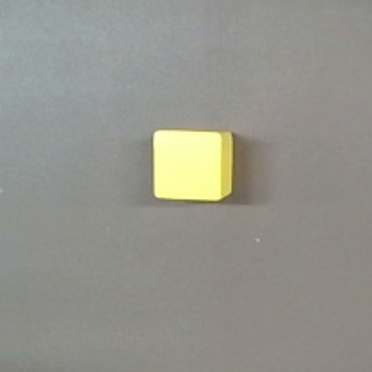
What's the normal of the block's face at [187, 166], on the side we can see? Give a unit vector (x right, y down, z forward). (-0.21, 0.03, -0.98)
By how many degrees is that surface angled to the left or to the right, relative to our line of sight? 12° left
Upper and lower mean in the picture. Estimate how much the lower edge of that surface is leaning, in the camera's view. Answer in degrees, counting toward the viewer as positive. 0
